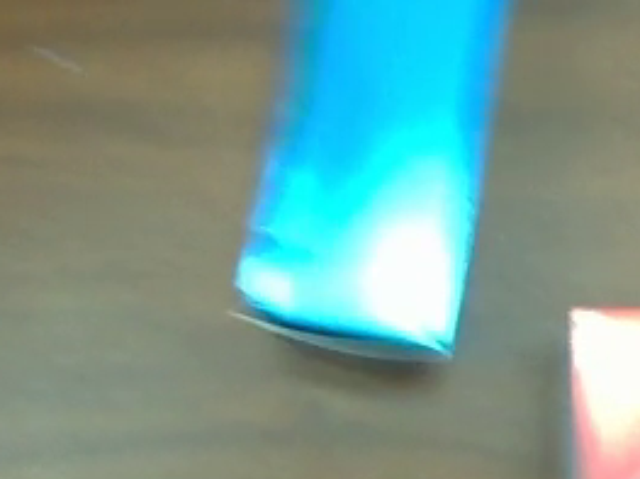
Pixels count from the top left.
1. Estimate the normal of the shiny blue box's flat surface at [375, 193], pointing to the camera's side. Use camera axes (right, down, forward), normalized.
x=-0.10, y=-0.23, z=-0.97
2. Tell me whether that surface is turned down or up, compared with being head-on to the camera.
Up
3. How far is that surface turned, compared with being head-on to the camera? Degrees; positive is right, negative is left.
-3
